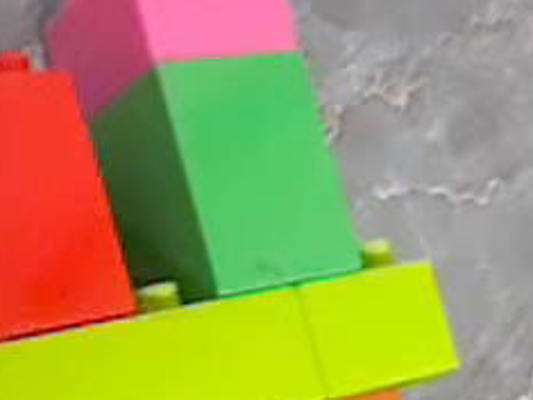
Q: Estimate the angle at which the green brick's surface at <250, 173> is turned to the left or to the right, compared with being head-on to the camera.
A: to the right by 35°
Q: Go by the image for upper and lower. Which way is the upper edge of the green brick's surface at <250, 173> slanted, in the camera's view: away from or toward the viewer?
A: away from the viewer
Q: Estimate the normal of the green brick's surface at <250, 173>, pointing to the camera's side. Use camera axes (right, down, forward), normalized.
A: (0.56, -0.32, -0.77)
